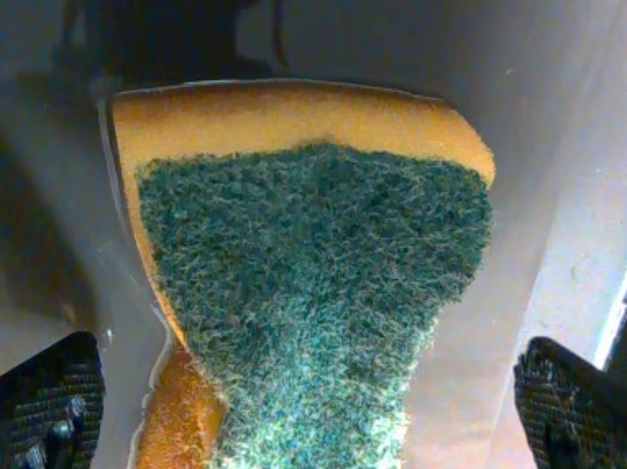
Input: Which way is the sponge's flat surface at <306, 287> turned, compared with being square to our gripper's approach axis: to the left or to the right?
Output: right
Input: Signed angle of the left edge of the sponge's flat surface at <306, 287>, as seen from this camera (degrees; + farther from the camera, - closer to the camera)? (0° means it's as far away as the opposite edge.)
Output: -13
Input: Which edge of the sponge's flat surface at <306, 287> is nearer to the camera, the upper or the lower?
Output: the upper edge
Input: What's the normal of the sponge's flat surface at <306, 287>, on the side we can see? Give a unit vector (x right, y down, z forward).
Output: [0.20, 0.43, -0.88]
